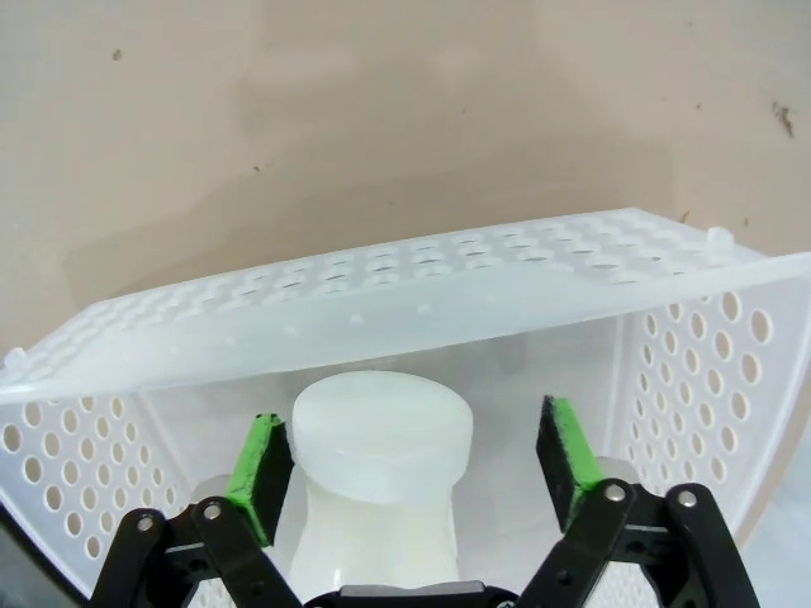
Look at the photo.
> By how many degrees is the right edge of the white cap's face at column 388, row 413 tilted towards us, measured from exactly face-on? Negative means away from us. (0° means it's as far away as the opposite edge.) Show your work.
Normal (right, down, forward): [-0.01, -0.85, -0.52]
Result: 3
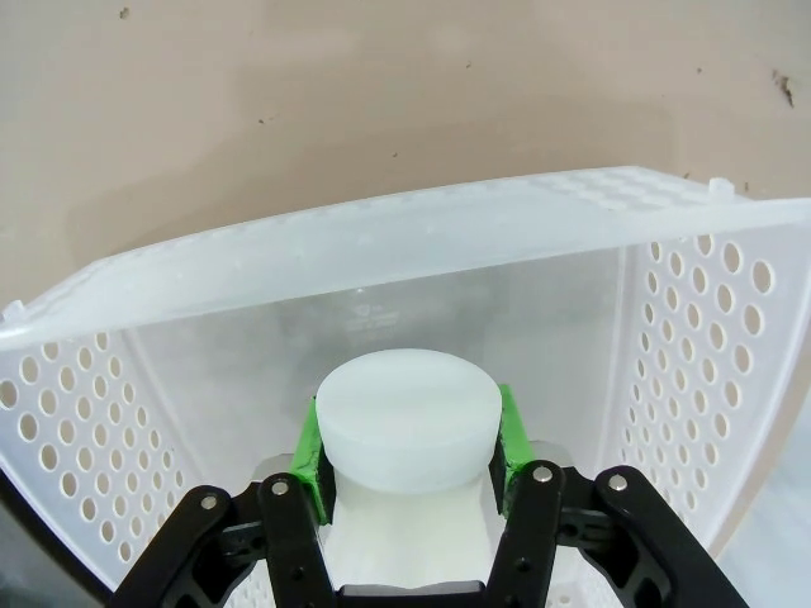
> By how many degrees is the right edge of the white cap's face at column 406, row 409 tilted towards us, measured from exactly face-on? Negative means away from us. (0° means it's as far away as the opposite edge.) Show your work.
Normal (right, down, forward): [-0.02, -0.79, -0.61]
Result: 1
